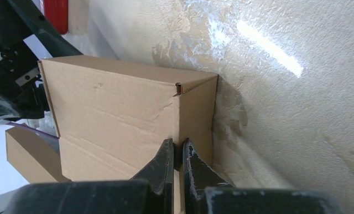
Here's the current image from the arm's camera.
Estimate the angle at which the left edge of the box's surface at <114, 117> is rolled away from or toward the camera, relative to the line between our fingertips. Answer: Away by 35 deg
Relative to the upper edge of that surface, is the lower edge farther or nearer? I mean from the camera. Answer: Farther
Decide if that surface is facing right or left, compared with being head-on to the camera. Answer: Left
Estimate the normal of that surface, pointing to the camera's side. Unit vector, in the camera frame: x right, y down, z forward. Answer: [-0.60, 0.27, -0.76]
